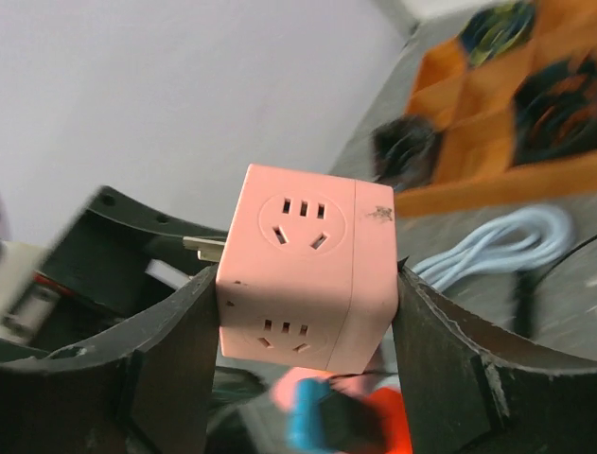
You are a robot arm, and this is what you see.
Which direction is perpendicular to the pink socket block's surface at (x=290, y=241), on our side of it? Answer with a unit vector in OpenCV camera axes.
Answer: (0.10, -0.63, -0.77)
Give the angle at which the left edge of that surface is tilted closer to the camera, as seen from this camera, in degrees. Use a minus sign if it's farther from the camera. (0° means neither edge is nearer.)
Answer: 6
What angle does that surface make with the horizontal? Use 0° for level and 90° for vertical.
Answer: 55 degrees.
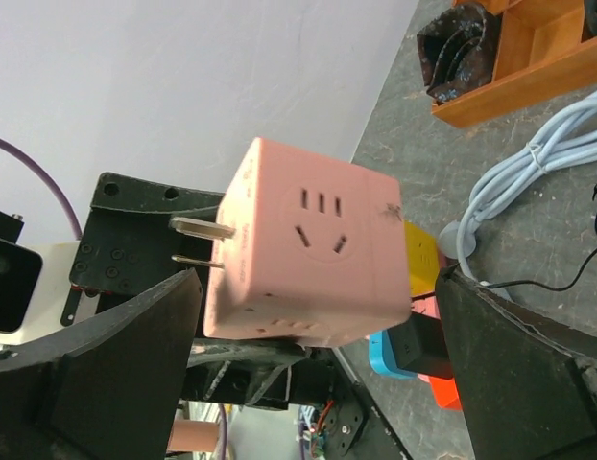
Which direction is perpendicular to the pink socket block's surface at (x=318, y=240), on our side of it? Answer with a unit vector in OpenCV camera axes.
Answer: (0.35, -0.37, -0.86)
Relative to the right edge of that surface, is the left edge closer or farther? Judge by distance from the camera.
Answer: Closer.
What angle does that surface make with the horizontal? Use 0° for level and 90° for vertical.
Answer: 84 degrees.
